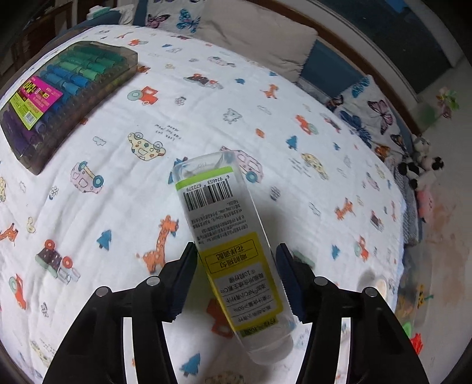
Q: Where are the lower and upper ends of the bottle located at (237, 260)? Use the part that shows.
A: (278, 361) and (201, 155)
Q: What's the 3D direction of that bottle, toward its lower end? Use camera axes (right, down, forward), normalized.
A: [0.34, 0.93, -0.16]
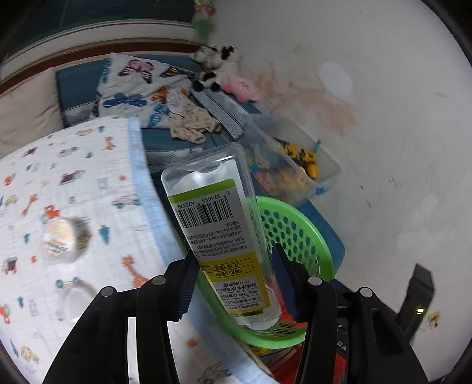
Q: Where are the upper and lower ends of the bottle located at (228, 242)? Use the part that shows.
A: (197, 153) and (263, 329)
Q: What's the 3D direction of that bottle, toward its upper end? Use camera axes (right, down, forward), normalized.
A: [-0.30, -0.93, -0.21]
